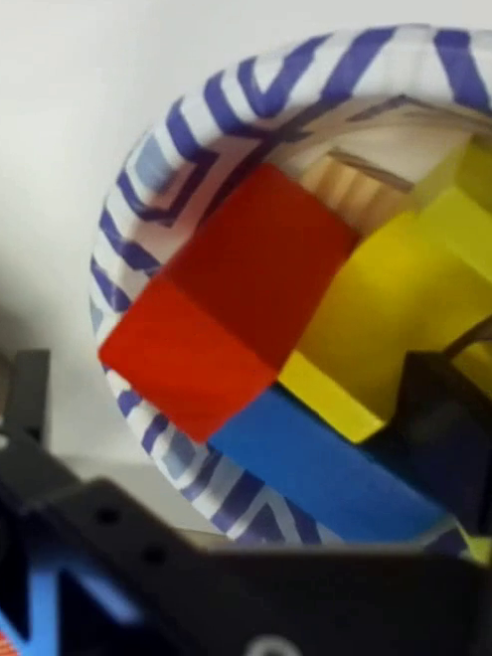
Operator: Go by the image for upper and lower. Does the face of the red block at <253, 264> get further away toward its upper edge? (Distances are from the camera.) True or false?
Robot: true
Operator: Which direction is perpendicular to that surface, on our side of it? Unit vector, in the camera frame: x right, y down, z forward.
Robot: (0.48, -0.50, -0.72)
